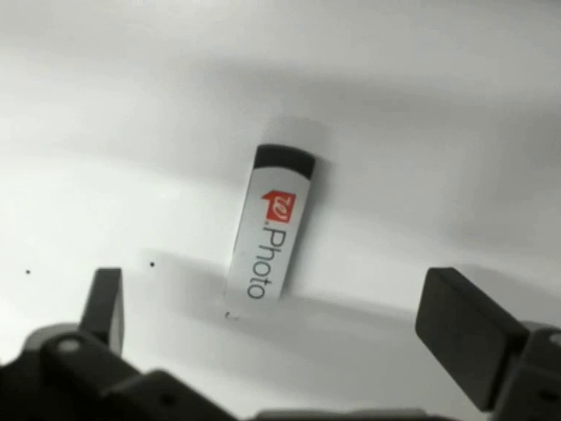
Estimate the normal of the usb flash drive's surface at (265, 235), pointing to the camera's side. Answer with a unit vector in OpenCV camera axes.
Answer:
x=-0.05, y=0.34, z=-0.94
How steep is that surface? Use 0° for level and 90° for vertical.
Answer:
5°.
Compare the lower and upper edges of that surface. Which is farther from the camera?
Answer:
Lower.
